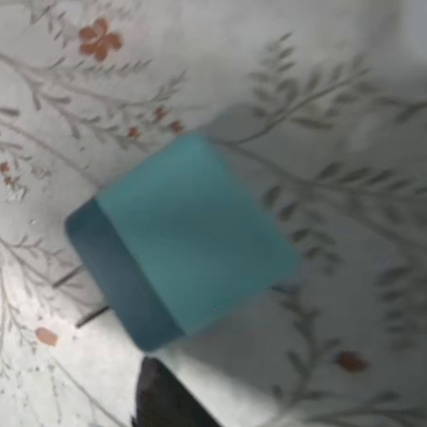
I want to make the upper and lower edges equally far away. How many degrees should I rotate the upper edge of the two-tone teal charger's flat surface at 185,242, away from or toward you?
turn it away from me by 8°
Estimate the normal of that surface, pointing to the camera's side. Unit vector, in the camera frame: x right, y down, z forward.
(0.06, 0.08, -1.00)
